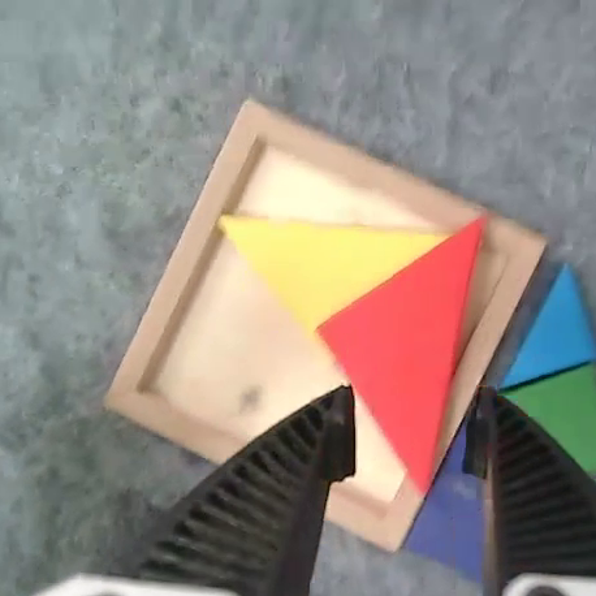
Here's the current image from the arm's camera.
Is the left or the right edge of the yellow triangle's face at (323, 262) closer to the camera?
right
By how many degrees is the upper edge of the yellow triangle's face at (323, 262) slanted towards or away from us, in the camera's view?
away by 6 degrees
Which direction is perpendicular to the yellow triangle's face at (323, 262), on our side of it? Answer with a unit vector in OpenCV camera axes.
(-0.30, -0.03, -0.95)
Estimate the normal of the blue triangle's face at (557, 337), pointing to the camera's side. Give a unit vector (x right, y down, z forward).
(-0.27, -0.05, -0.96)
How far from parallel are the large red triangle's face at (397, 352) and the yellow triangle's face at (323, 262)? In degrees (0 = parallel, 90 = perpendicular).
3 degrees
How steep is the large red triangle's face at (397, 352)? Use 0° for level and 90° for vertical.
4 degrees
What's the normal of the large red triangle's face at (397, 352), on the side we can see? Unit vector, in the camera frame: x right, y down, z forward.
(-0.30, -0.09, -0.95)
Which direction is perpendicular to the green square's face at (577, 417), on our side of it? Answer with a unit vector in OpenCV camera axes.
(-0.26, -0.02, -0.97)
